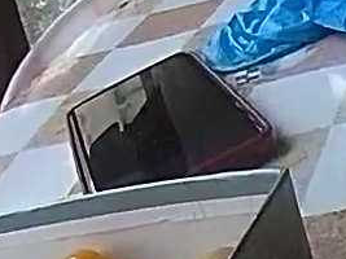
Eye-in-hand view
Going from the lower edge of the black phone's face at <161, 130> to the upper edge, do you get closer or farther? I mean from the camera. Farther.
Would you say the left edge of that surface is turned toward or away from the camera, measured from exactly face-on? Away.
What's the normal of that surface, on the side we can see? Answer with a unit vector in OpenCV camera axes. x=-0.36, y=-0.87, z=-0.34
